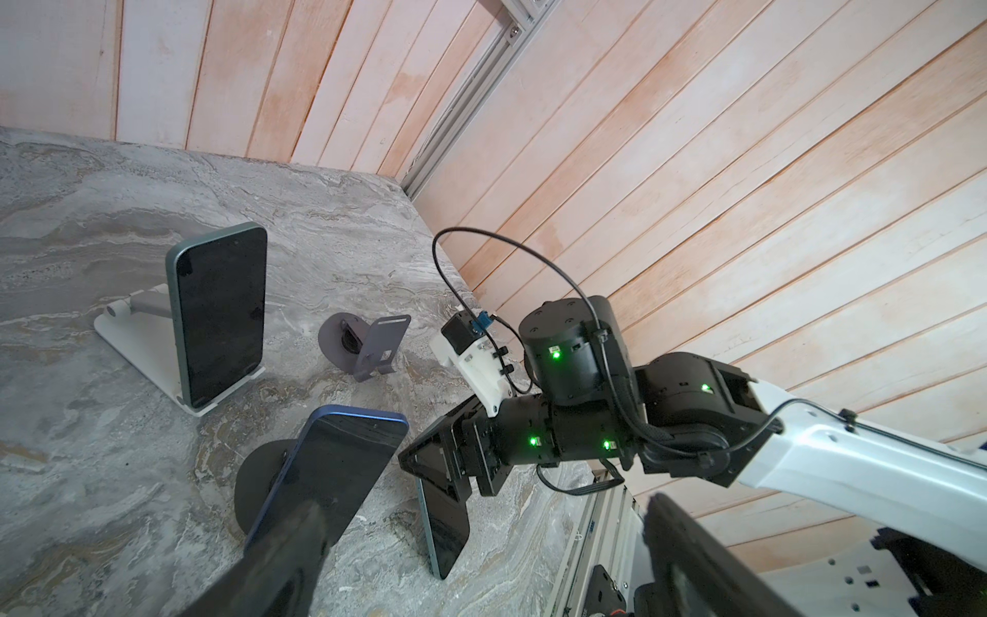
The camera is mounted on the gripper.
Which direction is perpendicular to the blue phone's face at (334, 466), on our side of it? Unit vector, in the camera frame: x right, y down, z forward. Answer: [0.44, 0.52, -0.73]
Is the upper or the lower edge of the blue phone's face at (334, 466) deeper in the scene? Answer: lower
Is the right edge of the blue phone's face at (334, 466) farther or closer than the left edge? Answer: farther
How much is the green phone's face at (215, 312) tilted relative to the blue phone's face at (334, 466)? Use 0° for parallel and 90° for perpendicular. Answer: 47 degrees
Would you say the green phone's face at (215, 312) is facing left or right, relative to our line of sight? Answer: right
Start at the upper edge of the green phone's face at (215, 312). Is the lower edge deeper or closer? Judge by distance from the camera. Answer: deeper
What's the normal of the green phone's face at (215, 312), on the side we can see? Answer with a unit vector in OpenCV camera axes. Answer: [0.88, 0.47, -0.06]
